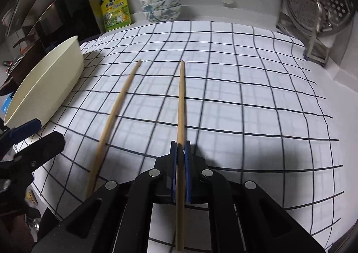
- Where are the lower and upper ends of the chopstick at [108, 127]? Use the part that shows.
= [88, 199] and [140, 60]
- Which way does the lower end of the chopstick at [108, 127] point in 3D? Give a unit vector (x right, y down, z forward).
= (-0.12, 0.87, -0.48)
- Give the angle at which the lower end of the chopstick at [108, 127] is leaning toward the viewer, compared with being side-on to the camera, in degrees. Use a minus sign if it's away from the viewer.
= 27
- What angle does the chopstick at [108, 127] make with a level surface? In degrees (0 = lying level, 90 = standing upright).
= 1 deg
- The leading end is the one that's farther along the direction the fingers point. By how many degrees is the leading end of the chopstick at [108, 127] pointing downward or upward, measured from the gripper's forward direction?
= up by 41 deg
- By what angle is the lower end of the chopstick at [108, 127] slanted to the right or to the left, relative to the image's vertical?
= left by 20 deg
